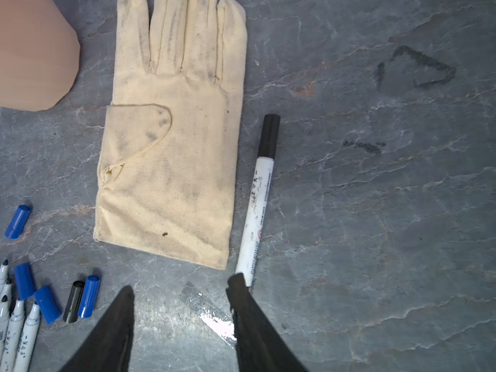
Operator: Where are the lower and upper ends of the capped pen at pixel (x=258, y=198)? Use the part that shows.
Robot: (x=243, y=285) and (x=273, y=113)
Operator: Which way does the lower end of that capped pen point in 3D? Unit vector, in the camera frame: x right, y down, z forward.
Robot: (-0.18, 0.98, -0.01)
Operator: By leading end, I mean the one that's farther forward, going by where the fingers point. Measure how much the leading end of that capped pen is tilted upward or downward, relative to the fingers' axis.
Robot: 62° upward
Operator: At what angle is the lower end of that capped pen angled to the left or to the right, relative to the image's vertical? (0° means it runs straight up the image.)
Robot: 10° to the left
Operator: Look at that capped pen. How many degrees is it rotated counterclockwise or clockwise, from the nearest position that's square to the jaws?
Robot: 12° clockwise
